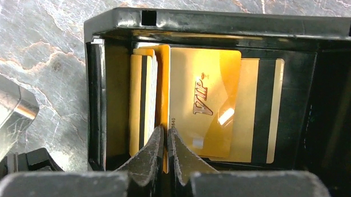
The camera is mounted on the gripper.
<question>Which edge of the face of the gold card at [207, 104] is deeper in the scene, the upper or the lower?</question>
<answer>The lower edge.</answer>
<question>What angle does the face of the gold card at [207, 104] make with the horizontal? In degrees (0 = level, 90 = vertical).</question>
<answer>12°.</answer>
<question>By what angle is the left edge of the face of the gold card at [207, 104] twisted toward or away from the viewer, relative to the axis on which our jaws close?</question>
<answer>Toward the viewer by 4°.</answer>
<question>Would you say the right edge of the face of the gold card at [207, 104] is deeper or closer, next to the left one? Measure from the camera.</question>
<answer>Deeper.</answer>
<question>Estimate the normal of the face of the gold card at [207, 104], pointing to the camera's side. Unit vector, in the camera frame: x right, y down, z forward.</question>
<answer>[0.11, 0.22, -0.97]</answer>
